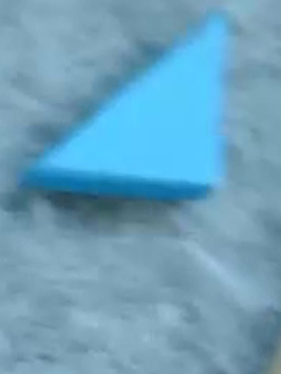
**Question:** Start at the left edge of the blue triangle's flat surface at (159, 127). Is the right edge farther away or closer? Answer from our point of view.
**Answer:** Farther away.

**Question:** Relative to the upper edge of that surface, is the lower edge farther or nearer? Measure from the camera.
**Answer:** Nearer.

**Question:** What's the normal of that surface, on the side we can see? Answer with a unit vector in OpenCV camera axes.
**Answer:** [0.38, -0.31, -0.87]

